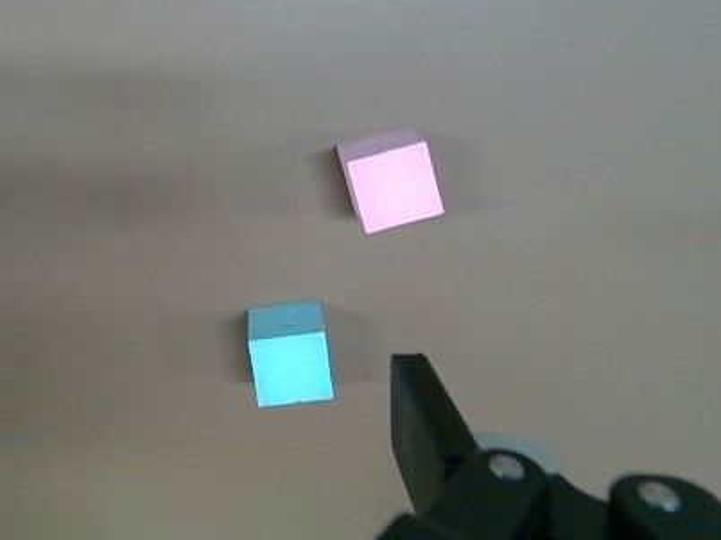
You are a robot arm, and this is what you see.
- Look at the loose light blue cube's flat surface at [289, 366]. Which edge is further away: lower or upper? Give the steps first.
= Normal (right, down, forward): x=0.17, y=0.37, z=-0.92
Result: the lower edge
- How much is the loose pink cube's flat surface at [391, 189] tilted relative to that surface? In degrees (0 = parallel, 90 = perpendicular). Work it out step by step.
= Normal (right, down, forward): x=0.15, y=0.36, z=-0.92
Other normal: x=0.17, y=0.37, z=-0.92
Result: 1°
